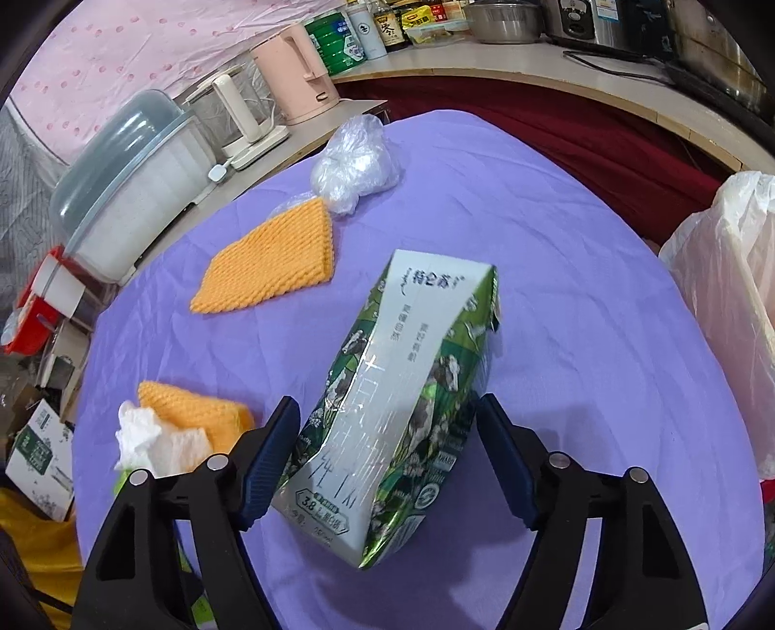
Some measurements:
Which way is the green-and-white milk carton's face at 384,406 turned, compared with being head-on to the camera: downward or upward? up
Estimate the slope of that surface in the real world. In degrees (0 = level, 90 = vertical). 4°
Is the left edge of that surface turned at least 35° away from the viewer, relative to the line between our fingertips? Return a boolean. false
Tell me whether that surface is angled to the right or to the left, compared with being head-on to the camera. left
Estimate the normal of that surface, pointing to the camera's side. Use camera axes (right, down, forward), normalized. [-0.28, -0.47, -0.84]
